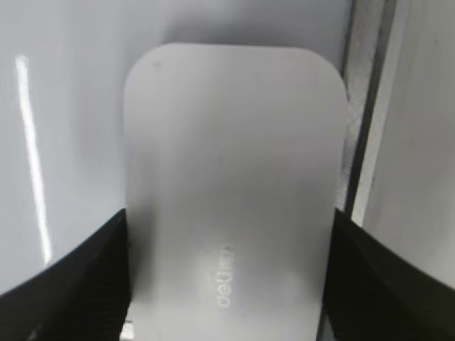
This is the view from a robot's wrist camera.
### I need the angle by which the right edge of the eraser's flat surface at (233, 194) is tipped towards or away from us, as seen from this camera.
1 deg towards us

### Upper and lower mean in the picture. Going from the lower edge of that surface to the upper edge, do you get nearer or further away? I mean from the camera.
nearer

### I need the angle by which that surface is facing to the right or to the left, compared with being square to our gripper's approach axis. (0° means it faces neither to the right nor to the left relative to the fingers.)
3 deg to the left

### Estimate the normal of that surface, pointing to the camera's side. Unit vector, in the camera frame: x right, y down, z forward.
(-0.04, 0.26, -0.96)

